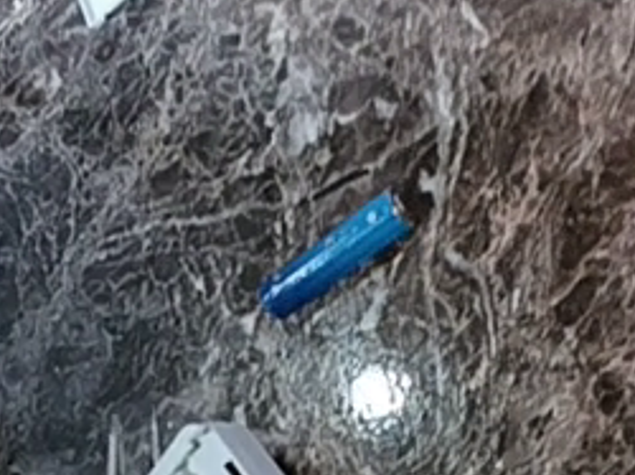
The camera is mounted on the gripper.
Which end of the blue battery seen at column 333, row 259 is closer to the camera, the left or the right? right
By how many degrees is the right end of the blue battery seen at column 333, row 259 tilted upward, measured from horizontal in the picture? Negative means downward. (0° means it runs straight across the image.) 35
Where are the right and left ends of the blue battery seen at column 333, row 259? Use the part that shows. column 403, row 210 and column 264, row 308
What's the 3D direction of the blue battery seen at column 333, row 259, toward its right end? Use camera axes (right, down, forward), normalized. x=0.73, y=-0.54, z=-0.42
